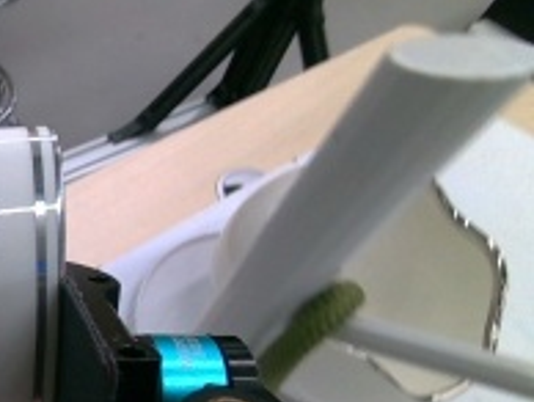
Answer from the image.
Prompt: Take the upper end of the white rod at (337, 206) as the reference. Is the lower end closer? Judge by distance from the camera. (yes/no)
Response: No

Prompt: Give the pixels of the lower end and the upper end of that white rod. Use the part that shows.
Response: (218, 341) and (492, 32)

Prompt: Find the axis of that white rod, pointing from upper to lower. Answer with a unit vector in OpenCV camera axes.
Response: x=-0.46, y=0.70, z=0.55

